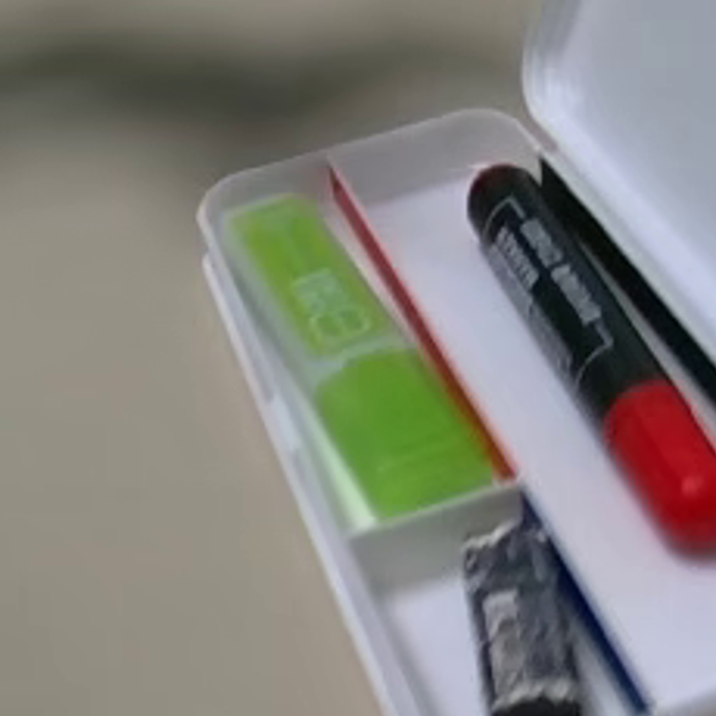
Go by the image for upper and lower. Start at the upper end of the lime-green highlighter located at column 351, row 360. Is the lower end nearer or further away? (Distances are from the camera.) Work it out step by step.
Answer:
Ends: lower column 445, row 511; upper column 251, row 198
Axis, upper to lower (right, down, forward): [0.35, 0.54, -0.76]
Result: Nearer.
